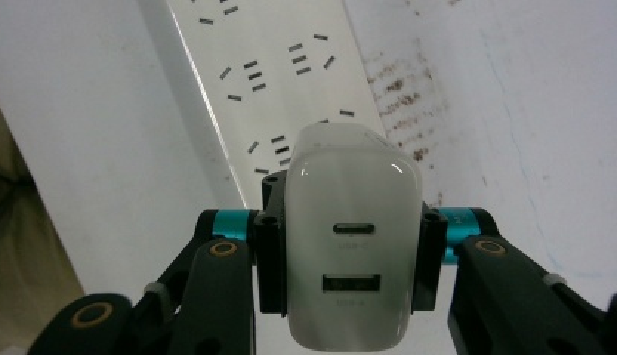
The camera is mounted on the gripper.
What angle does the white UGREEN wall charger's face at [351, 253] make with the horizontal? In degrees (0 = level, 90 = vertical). 7°.
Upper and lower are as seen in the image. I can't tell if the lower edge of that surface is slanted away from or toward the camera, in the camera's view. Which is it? Away.
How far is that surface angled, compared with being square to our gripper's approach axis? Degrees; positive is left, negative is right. 2
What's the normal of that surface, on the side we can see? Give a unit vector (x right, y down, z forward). [-0.01, 0.24, -0.97]
